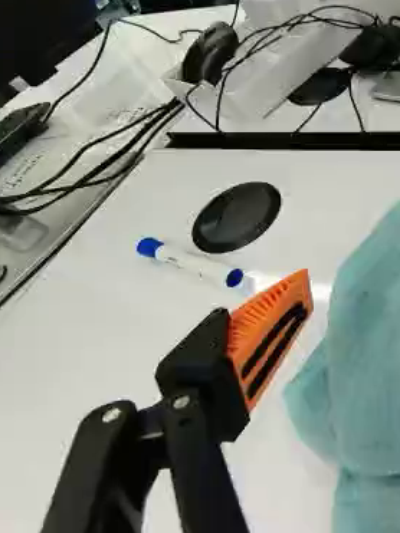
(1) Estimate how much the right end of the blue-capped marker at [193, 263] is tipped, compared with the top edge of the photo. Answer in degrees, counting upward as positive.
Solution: -20
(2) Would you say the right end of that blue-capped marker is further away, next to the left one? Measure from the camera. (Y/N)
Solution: N
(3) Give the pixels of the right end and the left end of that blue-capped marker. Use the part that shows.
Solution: [242, 281] and [138, 243]
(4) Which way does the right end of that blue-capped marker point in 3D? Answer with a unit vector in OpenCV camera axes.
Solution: x=0.61, y=0.29, z=-0.74
